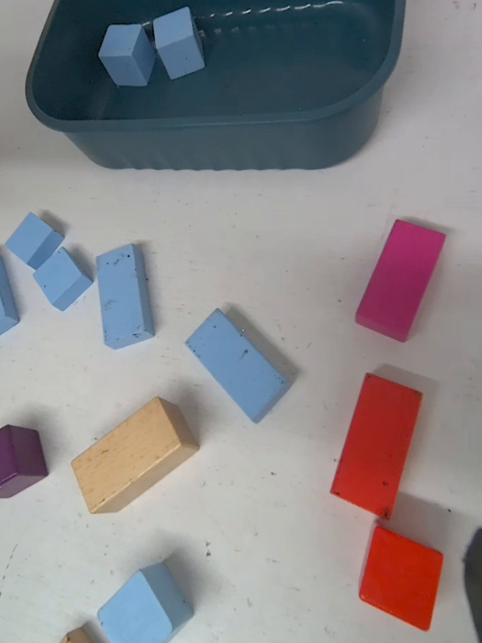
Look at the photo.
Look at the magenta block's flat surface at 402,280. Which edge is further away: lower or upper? upper
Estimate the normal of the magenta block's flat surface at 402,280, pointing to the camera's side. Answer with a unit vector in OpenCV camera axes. (-0.19, -0.29, -0.94)
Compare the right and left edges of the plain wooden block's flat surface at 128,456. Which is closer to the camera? right
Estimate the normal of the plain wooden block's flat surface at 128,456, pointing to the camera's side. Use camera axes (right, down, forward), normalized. (-0.21, -0.30, -0.93)
